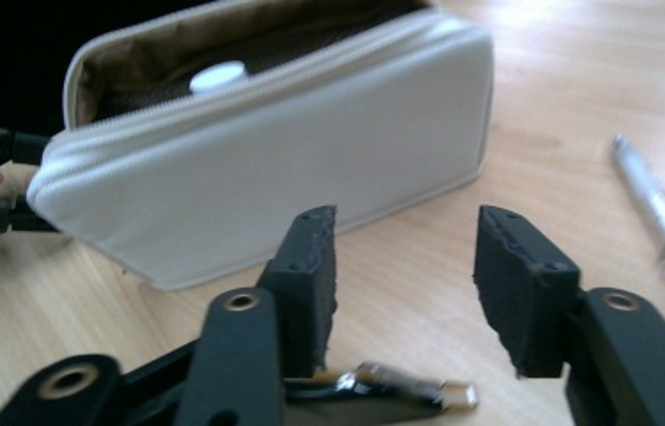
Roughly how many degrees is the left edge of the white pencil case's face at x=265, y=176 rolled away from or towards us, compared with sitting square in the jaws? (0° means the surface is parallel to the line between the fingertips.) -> towards by 21 degrees
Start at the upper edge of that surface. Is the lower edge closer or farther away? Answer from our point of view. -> farther away
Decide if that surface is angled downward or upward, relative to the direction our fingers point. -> down
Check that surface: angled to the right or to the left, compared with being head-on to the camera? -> right
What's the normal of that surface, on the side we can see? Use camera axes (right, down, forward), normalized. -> x=0.29, y=0.75, z=-0.60
